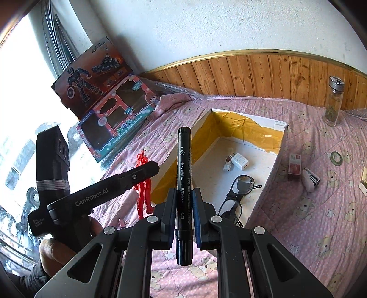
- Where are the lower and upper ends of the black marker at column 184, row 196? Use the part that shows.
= column 184, row 265 and column 183, row 126
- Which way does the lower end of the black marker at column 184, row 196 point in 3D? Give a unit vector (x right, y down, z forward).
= (0.01, 0.89, -0.47)
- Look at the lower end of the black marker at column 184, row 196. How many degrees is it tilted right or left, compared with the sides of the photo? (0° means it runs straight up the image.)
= 0°
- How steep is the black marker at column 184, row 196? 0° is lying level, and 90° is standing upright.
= 17°
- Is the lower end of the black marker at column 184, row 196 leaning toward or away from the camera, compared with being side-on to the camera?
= Toward
